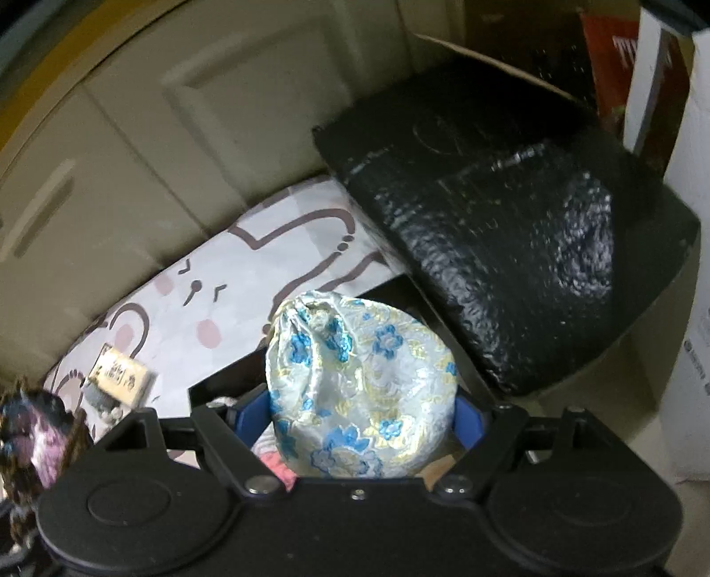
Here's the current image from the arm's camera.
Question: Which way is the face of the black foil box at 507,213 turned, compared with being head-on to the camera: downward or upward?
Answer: up

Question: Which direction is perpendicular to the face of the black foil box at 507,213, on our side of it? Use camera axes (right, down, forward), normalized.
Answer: (-0.34, -0.43, -0.84)

